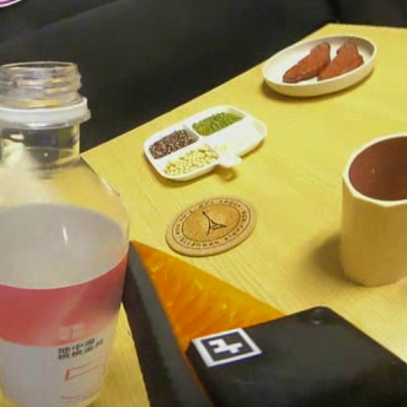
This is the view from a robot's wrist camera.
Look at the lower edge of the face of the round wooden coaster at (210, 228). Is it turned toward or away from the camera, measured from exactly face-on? toward
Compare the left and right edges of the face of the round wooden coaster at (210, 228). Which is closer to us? right
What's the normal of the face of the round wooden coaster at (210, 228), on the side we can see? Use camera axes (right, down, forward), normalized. [-0.21, -0.72, -0.66]
